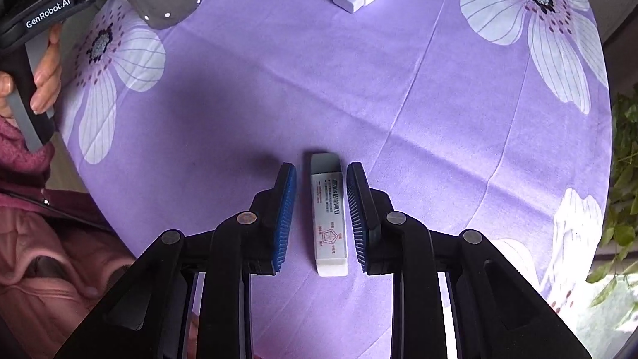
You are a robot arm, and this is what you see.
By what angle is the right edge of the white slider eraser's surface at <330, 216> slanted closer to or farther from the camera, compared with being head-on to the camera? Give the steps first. Normal (right, down, forward): (-0.07, -0.09, -0.99)
Result: 2° closer to the camera
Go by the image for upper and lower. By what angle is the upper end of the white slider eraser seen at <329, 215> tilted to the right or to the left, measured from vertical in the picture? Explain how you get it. Ends: upper <325, 153>; lower <333, 276>
Result: 4° to the left
